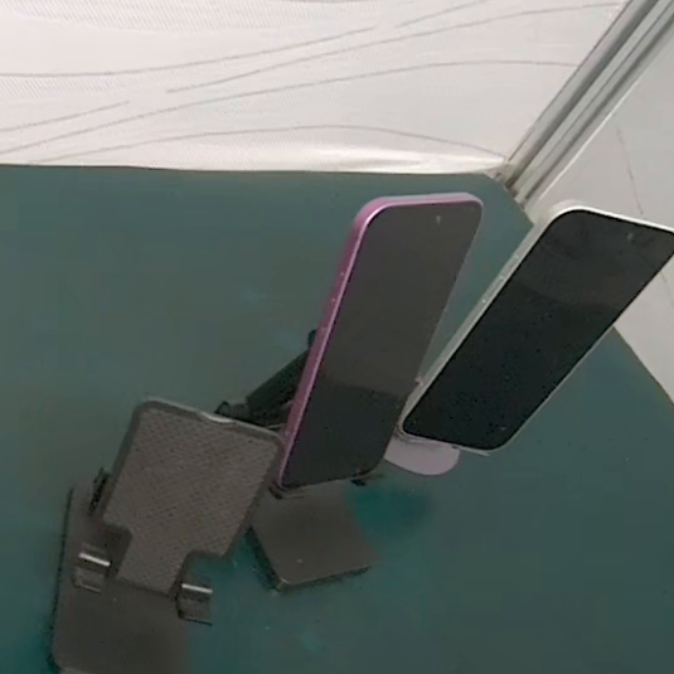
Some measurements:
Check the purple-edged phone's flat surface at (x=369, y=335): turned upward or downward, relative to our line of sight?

down

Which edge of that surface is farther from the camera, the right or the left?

right

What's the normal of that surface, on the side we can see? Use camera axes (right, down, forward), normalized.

x=0.60, y=0.49, z=-0.63

